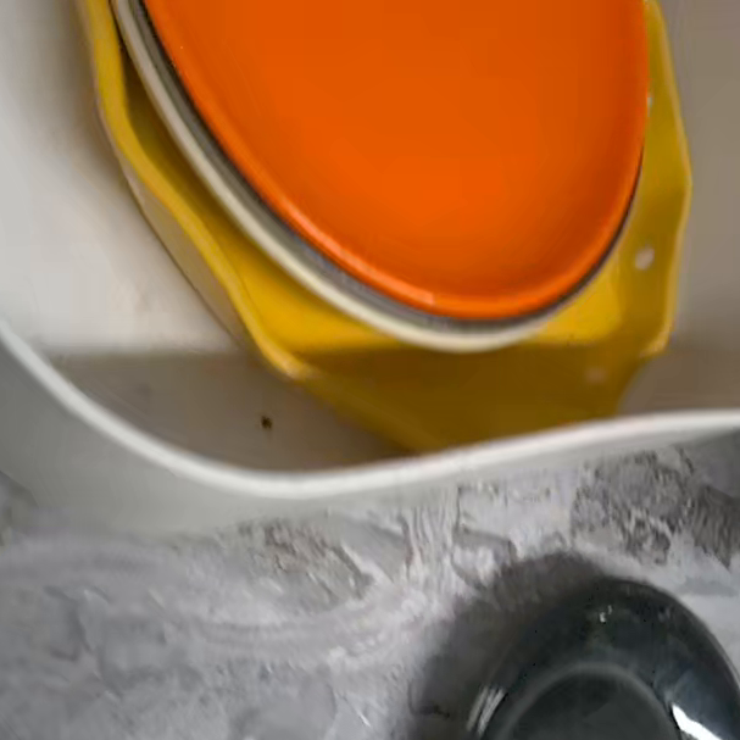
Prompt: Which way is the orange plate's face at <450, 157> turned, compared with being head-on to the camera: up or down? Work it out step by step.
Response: Normal (right, down, forward): [0.52, -0.39, -0.76]
Result: up

